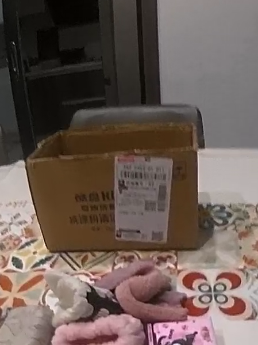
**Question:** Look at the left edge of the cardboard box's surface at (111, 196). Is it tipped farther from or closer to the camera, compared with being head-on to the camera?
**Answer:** farther

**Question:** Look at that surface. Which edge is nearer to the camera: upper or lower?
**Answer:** upper

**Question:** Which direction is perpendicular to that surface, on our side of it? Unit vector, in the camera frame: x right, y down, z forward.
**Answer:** x=-0.16, y=0.39, z=-0.91

